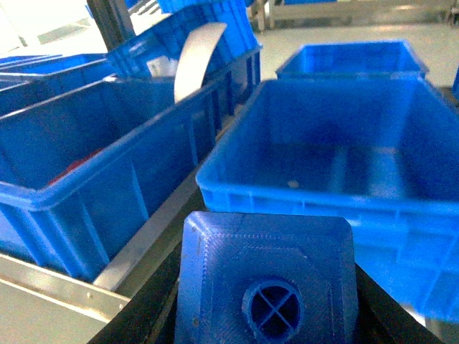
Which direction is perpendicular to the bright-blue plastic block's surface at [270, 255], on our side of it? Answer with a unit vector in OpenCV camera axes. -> [-0.02, -0.24, -0.97]
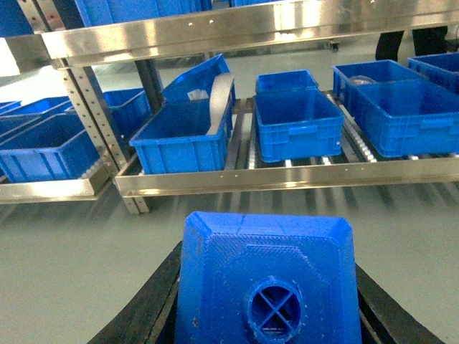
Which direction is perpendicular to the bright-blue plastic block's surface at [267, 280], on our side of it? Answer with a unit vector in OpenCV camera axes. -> [-0.01, -0.11, -0.99]
